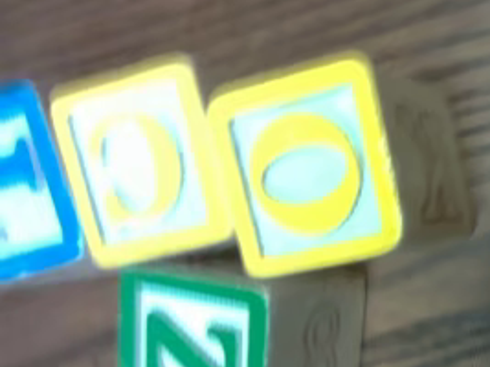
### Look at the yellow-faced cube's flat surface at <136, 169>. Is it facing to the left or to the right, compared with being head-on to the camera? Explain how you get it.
Normal (right, down, forward): x=-0.68, y=-0.03, z=-0.73
Result: left

